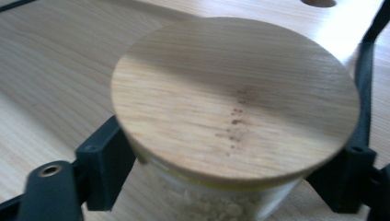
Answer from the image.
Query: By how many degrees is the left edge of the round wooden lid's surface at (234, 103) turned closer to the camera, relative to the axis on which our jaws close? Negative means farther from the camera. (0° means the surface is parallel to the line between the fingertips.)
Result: -1
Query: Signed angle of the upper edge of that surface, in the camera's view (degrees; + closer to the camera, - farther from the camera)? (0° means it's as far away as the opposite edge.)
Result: -42
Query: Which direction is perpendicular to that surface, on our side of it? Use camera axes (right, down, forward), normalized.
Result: (-0.02, -0.63, -0.77)
